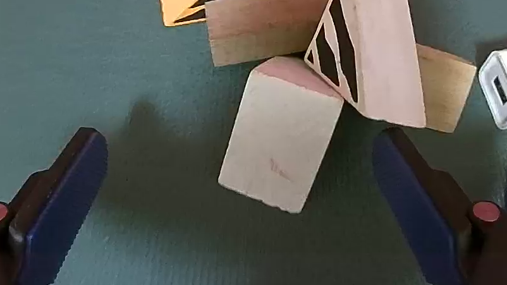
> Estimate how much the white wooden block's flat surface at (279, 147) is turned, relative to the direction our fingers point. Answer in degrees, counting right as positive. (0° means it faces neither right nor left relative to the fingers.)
-15
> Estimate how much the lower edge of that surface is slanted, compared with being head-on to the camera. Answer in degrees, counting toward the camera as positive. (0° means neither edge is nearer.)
-23
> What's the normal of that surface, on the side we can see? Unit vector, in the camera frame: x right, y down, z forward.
(-0.22, 0.37, -0.90)
